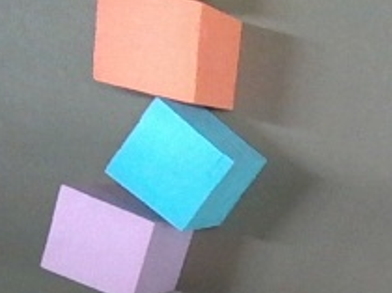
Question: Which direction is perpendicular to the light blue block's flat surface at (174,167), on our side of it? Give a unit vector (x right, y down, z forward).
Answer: [-0.42, 0.02, -0.91]

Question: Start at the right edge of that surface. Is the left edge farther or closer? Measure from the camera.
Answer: farther

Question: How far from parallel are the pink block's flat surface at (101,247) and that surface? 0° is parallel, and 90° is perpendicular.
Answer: 0 degrees

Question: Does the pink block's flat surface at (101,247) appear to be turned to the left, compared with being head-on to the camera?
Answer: yes

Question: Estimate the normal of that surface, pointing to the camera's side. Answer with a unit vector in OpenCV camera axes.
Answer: [-0.42, 0.01, -0.91]

